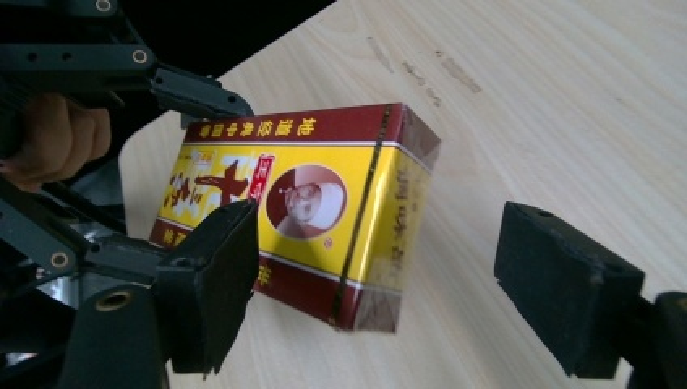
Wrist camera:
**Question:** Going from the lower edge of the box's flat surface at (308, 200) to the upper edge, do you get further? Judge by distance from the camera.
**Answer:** yes

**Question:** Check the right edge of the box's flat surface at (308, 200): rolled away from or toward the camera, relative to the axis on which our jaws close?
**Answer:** toward the camera

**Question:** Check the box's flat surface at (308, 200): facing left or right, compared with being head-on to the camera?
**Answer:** left

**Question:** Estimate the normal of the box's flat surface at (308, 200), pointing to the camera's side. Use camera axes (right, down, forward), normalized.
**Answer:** x=-0.59, y=-0.27, z=-0.76

